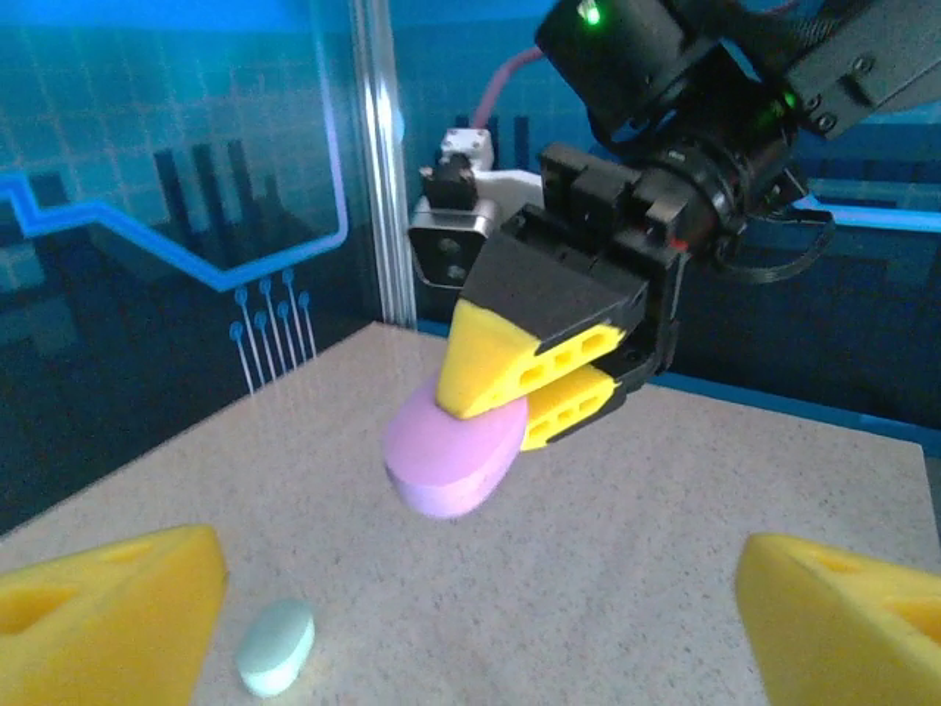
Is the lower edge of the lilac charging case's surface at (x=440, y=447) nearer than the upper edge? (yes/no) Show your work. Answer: Normal (right, down, forward): (-0.07, -0.80, -0.59)
Result: yes
